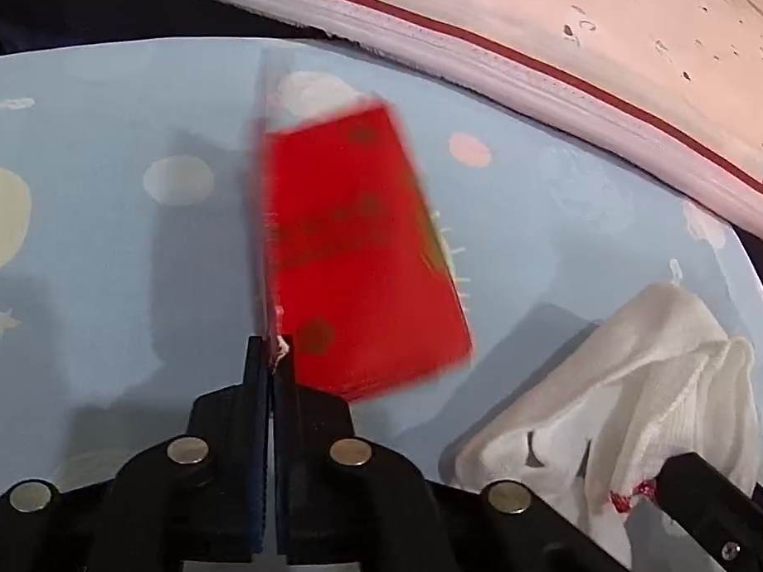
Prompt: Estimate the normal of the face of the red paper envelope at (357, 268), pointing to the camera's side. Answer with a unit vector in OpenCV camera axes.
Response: x=-0.12, y=-0.38, z=-0.92

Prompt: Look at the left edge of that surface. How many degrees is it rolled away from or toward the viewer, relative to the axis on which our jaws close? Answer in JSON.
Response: {"direction": "away", "degrees": 19}

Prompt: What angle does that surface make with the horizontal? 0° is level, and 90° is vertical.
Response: 23 degrees

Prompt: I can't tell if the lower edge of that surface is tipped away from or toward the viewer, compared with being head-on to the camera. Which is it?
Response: toward

